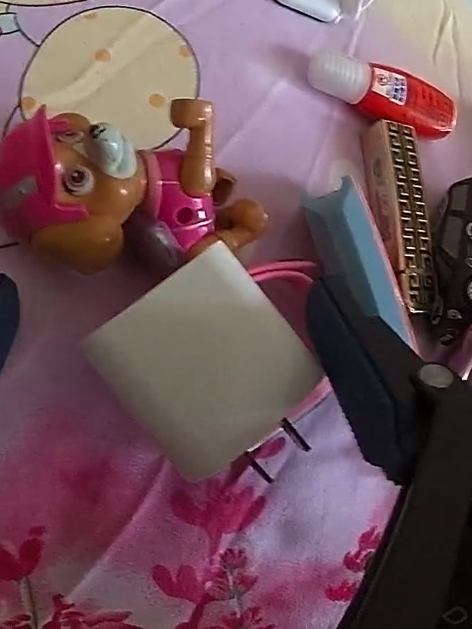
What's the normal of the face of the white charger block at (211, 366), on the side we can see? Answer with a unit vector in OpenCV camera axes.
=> (0.26, -0.08, -0.96)
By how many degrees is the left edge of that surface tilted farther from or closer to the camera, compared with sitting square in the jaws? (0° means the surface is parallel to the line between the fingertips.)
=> Closer to the camera by 5°
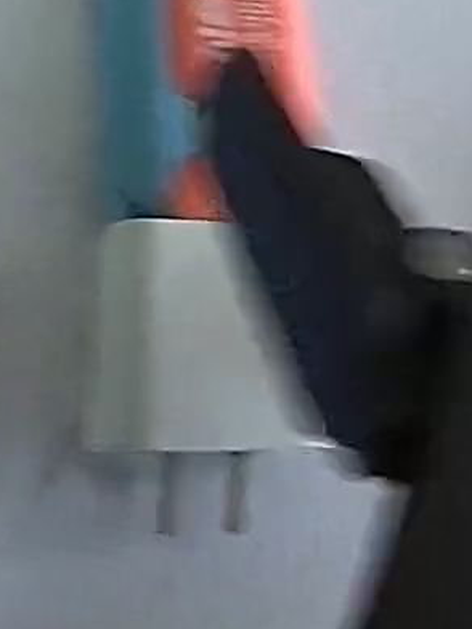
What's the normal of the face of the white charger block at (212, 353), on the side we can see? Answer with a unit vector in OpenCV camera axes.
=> (0.28, -0.11, -0.95)
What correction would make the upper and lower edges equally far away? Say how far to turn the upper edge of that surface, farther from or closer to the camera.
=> Turn it closer to the camera by 4°
